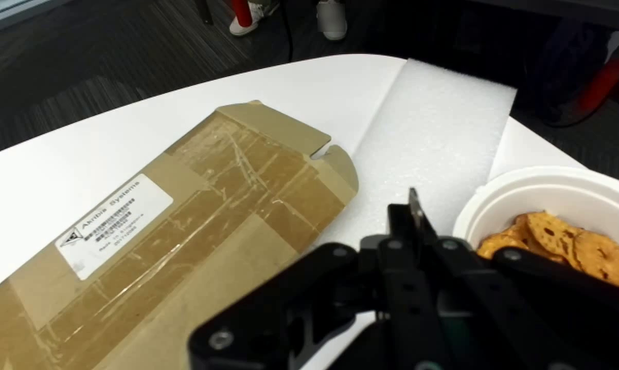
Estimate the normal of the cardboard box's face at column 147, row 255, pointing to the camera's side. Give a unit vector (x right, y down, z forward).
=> [-0.24, -0.59, -0.77]
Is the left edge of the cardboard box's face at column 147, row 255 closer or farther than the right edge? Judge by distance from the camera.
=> Farther
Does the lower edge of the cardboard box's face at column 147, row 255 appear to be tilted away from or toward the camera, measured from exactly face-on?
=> Toward the camera
